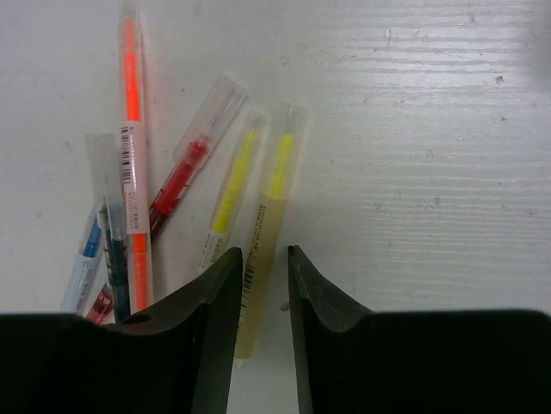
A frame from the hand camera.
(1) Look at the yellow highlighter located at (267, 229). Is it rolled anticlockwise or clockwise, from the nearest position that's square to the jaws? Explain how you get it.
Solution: Ends: upper (292, 105); lower (242, 359)
Axis, lower to upper (right, down, forward): x=0.19, y=-0.97, z=-0.16
Fingers: x=0.00, y=-0.76, z=0.65
Result: clockwise
